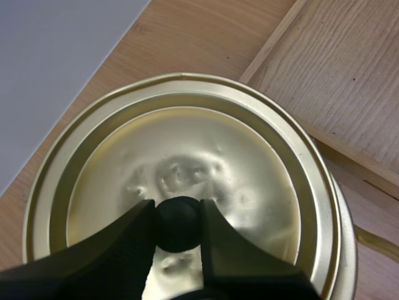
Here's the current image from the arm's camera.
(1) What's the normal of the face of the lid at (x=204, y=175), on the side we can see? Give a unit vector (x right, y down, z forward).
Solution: x=-0.06, y=-0.15, z=-0.99
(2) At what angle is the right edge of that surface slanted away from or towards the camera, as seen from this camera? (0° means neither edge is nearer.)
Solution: 2 degrees towards the camera
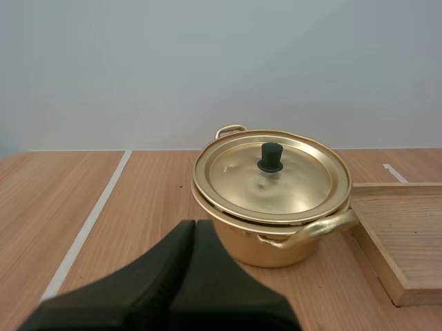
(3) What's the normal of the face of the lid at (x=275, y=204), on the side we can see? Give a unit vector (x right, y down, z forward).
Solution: x=-0.01, y=-0.84, z=-0.55
